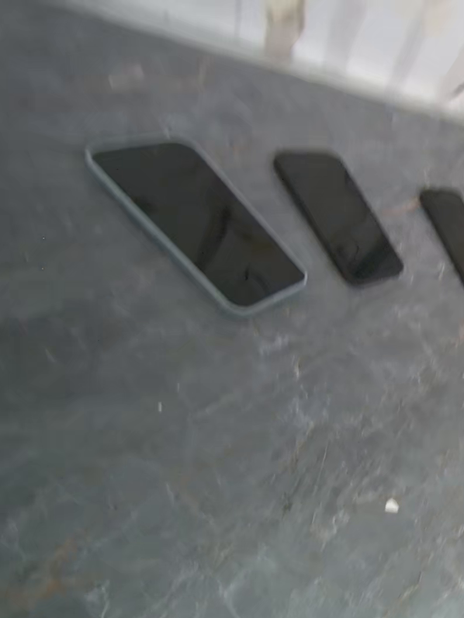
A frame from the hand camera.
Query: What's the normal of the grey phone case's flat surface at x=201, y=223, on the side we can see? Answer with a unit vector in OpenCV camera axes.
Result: x=0.17, y=-0.45, z=-0.88
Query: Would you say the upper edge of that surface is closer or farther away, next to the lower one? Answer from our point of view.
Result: farther away
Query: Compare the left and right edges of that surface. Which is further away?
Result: right
